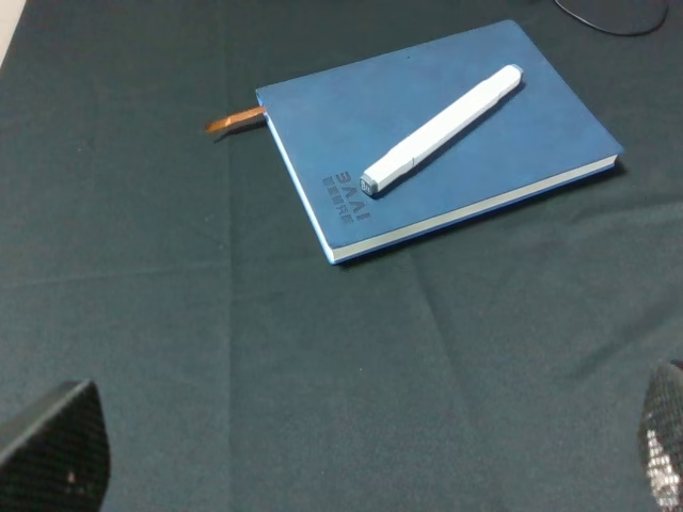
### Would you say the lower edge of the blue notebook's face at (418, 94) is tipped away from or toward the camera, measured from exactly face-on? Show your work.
Normal (right, down, forward): [-0.02, -0.56, -0.83]
Result: toward the camera

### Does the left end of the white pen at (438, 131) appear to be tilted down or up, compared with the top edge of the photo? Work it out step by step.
Ends: left (362, 189); right (520, 67)
Result: down

